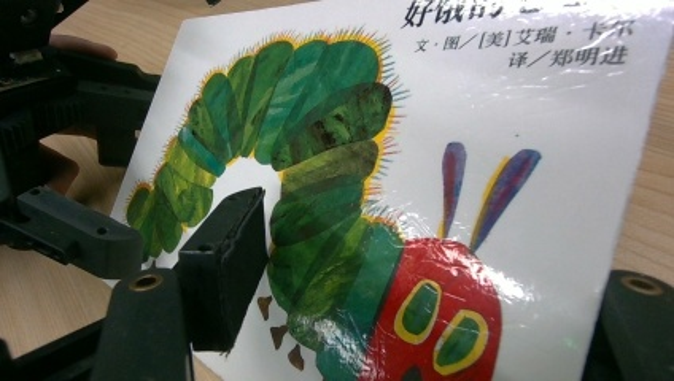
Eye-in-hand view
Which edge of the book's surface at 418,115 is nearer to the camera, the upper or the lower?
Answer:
the lower edge
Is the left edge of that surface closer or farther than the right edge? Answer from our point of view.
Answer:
farther
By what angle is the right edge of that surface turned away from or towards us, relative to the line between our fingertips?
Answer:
towards us by 28 degrees
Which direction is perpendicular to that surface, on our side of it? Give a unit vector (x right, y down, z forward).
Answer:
x=-0.46, y=-0.19, z=-0.87
